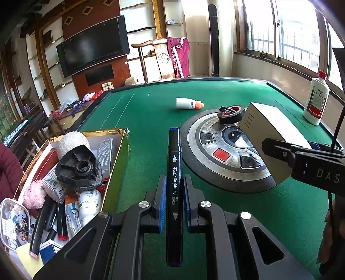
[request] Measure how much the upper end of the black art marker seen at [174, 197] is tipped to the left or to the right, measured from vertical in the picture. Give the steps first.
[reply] Ends: upper [174, 127]; lower [174, 266]
Result: 0°
